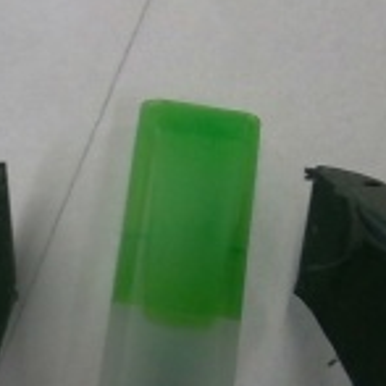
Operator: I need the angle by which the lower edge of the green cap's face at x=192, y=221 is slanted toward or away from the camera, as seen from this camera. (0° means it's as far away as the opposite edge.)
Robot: 14° toward the camera
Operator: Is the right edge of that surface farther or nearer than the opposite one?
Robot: farther
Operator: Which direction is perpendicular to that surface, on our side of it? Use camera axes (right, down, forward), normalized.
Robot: x=0.16, y=-0.28, z=-0.95
